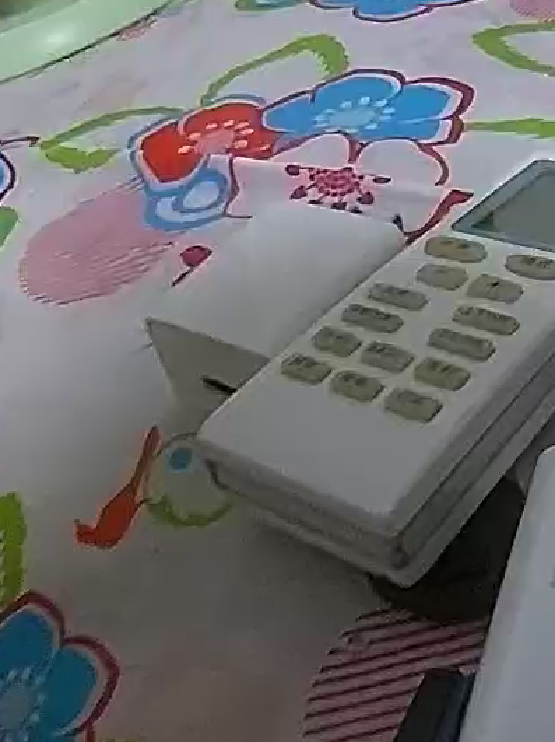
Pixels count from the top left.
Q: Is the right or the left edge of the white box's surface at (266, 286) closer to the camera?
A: right
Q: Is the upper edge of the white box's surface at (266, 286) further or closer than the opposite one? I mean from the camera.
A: further
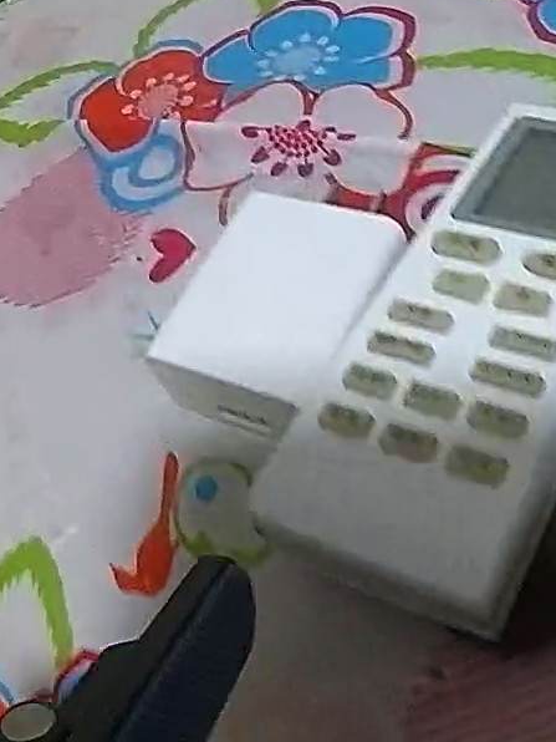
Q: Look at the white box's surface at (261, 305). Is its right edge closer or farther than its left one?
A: closer
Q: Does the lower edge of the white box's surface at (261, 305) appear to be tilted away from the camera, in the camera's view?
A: no
